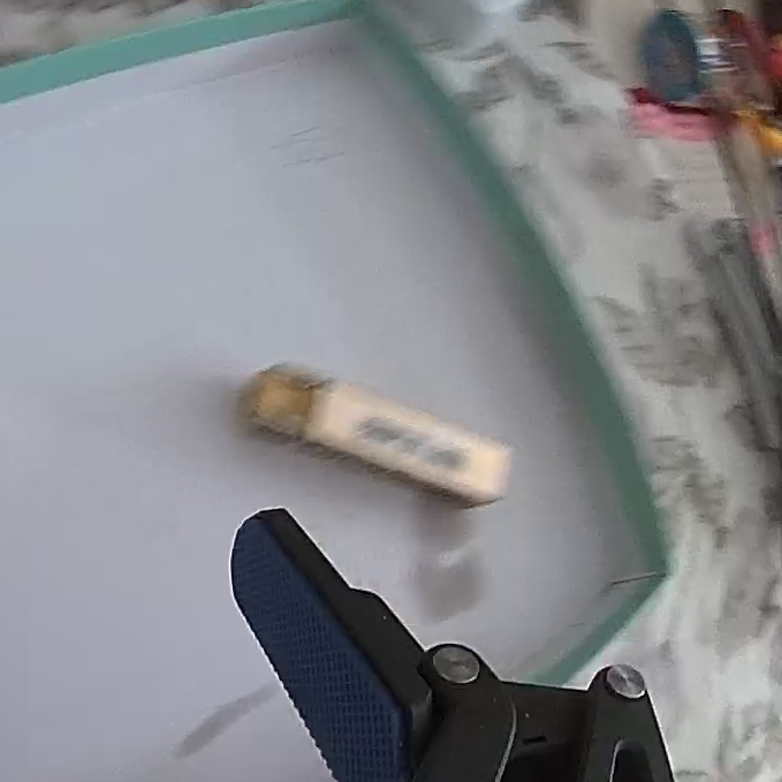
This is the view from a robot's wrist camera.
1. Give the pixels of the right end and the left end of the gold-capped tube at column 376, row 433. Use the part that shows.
column 508, row 482 and column 241, row 384
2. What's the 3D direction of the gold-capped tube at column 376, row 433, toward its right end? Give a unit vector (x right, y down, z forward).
[0.88, 0.32, 0.36]
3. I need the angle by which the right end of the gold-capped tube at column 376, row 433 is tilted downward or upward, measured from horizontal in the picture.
downward by 20 degrees
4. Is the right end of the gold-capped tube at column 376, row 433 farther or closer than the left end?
farther
